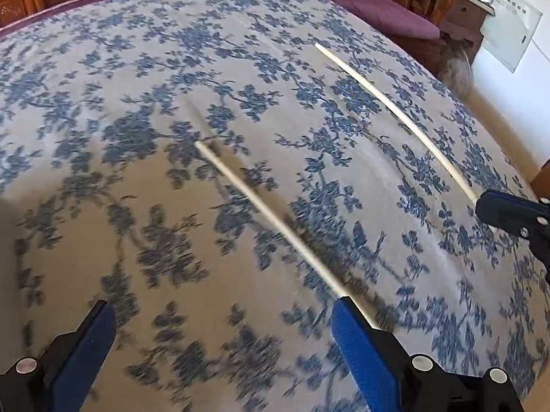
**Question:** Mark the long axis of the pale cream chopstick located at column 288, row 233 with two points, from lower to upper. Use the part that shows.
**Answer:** column 376, row 328 and column 196, row 141

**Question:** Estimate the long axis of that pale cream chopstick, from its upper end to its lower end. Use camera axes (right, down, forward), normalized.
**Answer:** x=0.68, y=0.67, z=-0.30

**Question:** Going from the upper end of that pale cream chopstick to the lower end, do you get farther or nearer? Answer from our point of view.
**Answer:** nearer

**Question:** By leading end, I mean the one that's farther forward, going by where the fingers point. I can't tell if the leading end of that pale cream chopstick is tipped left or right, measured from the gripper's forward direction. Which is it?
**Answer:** left

